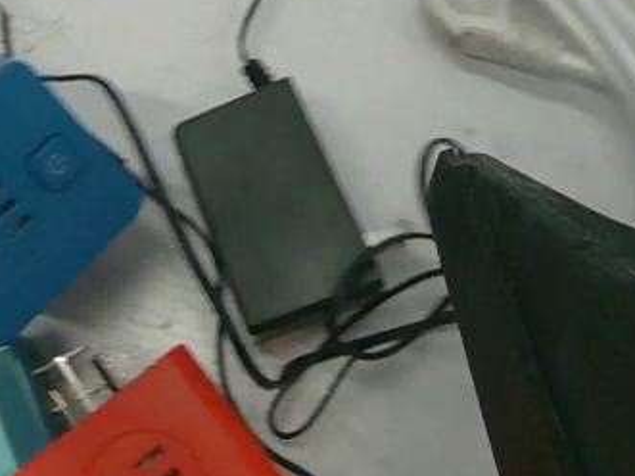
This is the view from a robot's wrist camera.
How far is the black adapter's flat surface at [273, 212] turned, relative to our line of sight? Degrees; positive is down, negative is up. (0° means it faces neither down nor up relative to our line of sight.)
-15
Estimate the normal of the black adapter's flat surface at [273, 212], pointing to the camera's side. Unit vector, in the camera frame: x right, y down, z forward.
(0.02, -0.23, -0.97)
